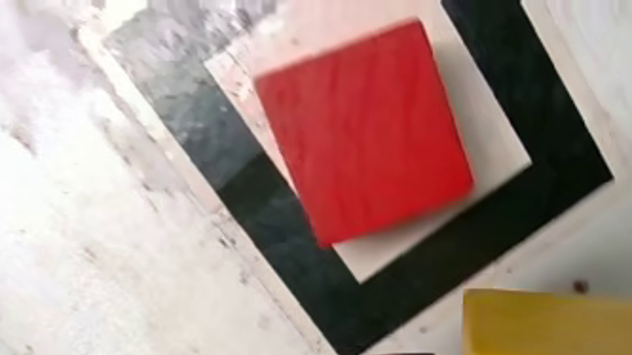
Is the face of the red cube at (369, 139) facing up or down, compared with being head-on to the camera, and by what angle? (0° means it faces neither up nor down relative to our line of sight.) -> 4 deg up
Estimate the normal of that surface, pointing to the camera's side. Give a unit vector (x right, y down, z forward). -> [-0.03, -0.03, -1.00]
